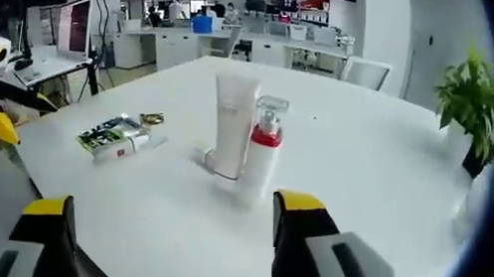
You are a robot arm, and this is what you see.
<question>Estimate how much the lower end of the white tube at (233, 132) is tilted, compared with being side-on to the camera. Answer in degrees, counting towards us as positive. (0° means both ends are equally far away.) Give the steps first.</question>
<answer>Ends: lower (224, 189); upper (239, 74)
Axis, upper to lower (right, down, forward): x=-0.14, y=0.84, z=0.52
Result: -33</answer>
